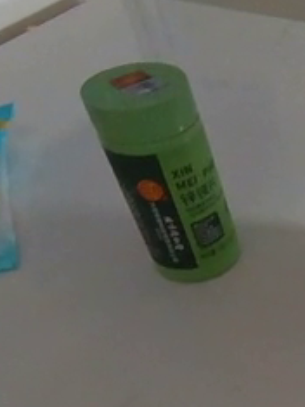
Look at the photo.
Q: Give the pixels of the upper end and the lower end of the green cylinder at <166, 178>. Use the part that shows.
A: <125, 64> and <203, 280>
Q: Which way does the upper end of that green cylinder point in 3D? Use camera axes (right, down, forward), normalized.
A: x=-0.26, y=-0.83, z=-0.49
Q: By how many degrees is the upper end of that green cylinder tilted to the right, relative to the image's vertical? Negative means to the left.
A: -20
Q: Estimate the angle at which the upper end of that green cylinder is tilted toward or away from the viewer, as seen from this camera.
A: 29° toward the viewer.
